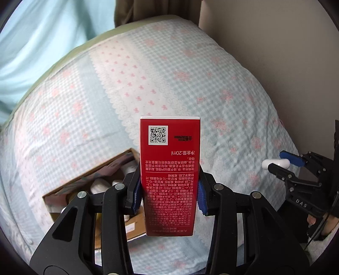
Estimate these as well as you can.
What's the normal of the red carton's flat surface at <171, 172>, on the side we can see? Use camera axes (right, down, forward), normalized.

(0.00, 0.02, -1.00)

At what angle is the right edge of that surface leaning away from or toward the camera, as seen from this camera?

away from the camera by 1°

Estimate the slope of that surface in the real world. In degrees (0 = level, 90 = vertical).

12°

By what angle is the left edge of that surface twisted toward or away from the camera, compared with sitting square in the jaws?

away from the camera by 1°

